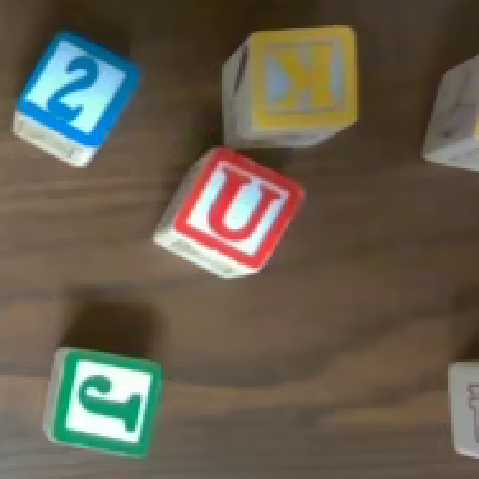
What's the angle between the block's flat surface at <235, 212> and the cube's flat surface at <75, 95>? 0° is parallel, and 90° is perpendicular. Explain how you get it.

Normal (right, down, forward): (0.27, -0.10, -0.96)
Other normal: (0.28, -0.12, -0.95)
Result: 1 deg

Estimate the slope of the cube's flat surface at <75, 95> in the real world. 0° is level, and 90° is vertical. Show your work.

Normal (right, down, forward): (0.28, -0.12, -0.95)
Up: (0.29, -0.11, -0.95)
Result: 1 deg

